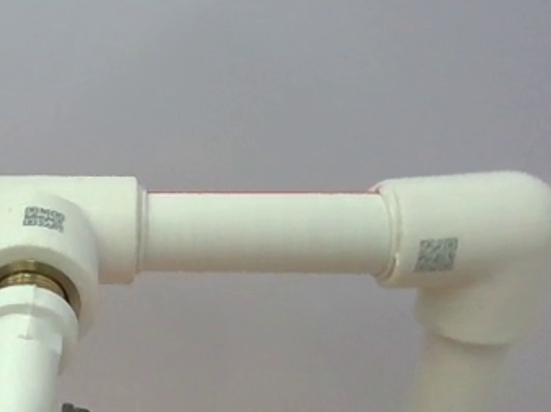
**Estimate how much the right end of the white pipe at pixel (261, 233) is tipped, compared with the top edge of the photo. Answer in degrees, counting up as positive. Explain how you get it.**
Ends: right (393, 238); left (142, 229)
Result: -2

